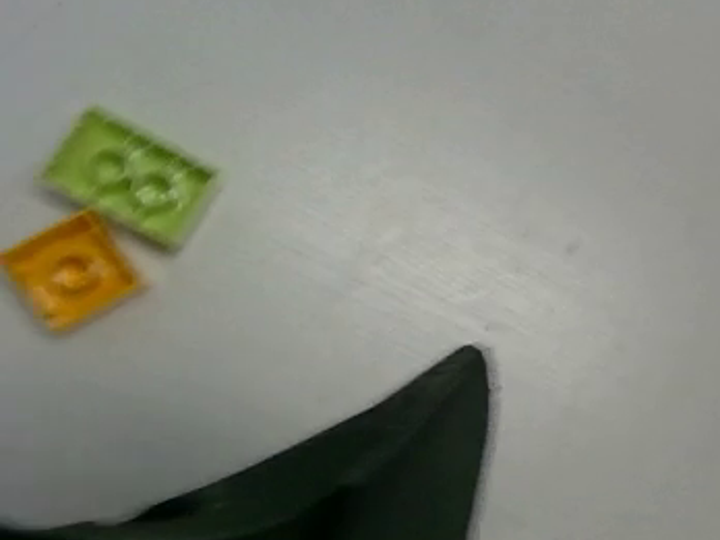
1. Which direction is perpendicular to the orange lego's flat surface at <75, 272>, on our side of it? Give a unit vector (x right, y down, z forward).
[0.01, -0.09, -1.00]
